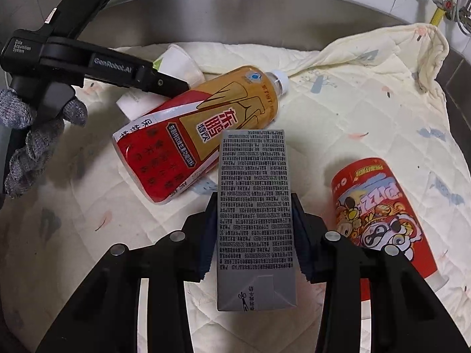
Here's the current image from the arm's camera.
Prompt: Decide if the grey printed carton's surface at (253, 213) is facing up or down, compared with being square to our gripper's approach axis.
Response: up

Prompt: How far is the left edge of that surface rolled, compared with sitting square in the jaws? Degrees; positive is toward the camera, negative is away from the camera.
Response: 3

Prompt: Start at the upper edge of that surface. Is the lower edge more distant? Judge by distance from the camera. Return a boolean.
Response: false

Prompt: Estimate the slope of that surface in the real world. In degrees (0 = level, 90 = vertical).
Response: 3°

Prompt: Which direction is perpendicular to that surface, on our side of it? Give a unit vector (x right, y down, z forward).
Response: (-0.02, -0.37, -0.93)

